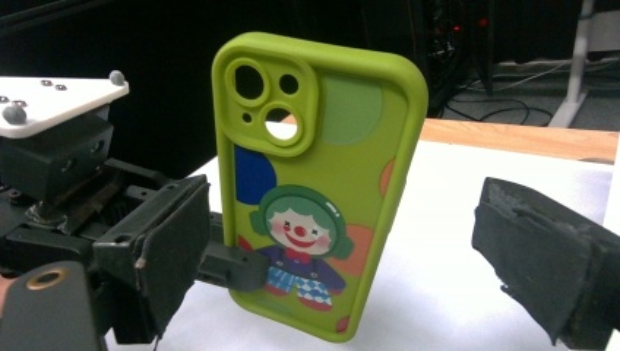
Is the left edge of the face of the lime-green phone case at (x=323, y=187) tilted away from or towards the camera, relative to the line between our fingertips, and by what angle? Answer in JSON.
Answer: {"direction": "away", "degrees": 17}
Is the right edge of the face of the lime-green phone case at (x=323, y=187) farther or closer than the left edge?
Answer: Closer
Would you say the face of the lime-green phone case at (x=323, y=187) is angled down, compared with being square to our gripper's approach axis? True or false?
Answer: True
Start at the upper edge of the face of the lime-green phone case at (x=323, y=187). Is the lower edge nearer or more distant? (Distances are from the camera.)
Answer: More distant
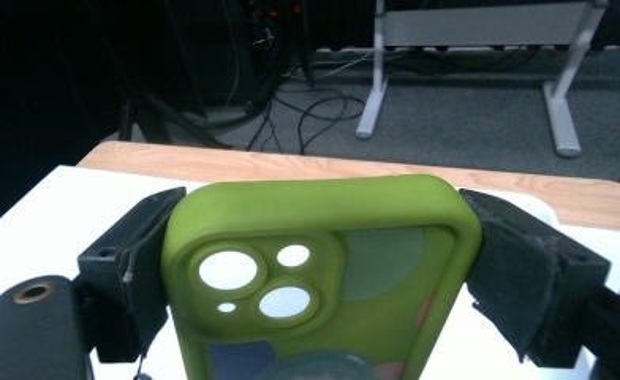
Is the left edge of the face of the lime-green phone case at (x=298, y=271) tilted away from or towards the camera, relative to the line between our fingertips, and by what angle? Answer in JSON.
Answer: {"direction": "towards", "degrees": 7}
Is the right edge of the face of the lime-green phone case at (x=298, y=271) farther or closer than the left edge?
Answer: Farther
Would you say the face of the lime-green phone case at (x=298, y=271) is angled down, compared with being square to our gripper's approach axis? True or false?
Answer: True
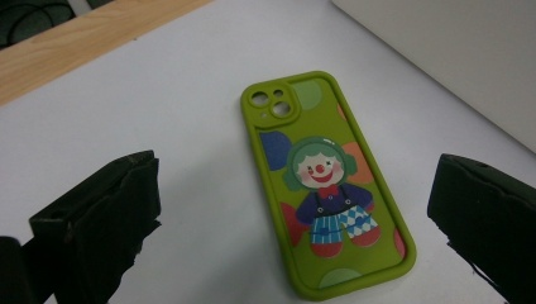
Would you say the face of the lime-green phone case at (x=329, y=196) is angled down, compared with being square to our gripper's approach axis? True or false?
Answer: False
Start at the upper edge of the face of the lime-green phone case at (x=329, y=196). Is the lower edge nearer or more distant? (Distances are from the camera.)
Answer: Nearer
